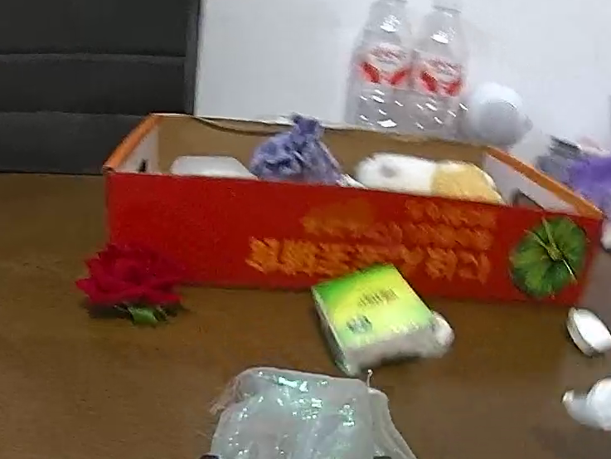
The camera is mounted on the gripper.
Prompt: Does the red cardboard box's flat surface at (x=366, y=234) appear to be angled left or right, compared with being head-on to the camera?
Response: Right

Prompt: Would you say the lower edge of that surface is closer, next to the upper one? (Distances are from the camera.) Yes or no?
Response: No

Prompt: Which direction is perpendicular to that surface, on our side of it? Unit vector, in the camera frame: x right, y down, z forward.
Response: (0.10, 0.38, -0.92)

